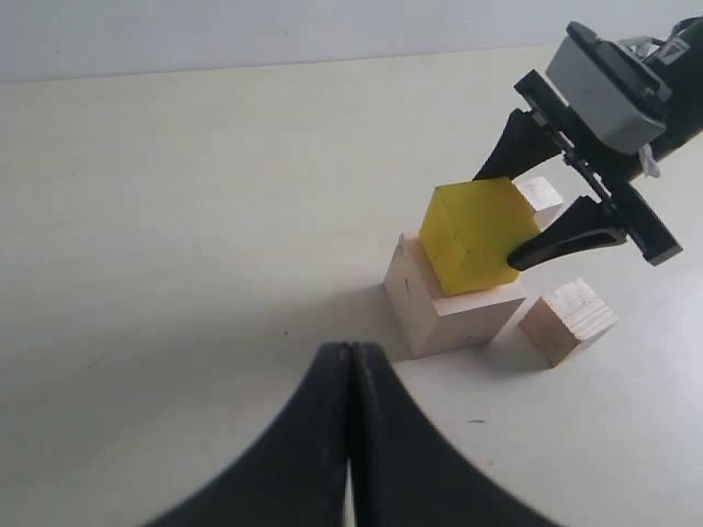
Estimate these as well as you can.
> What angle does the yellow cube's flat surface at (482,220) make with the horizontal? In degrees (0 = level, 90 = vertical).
1 degree
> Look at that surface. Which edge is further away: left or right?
Right
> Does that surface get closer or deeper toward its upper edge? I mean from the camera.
Deeper
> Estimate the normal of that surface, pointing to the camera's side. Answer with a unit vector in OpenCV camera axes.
(0.14, -0.55, -0.82)
